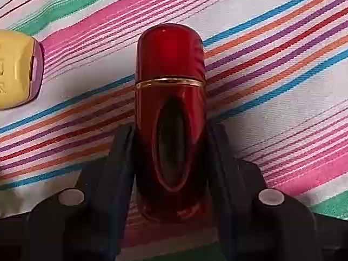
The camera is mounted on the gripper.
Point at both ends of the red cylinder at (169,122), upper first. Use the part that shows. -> (167,23) and (172,220)
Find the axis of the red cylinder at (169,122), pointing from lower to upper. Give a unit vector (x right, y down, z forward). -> x=-0.03, y=-1.00, z=0.09
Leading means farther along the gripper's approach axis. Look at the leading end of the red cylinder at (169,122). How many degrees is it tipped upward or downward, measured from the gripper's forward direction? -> Upward by 56 degrees.
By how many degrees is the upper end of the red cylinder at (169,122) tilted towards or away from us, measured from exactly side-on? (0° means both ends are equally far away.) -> Away from us by 7 degrees.
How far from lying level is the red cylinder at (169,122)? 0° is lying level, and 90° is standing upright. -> 1 degree.
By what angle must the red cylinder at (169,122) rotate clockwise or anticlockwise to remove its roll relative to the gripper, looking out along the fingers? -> Turn it clockwise by 2 degrees.
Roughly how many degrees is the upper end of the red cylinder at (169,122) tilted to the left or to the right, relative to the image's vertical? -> To the left by 1 degree.
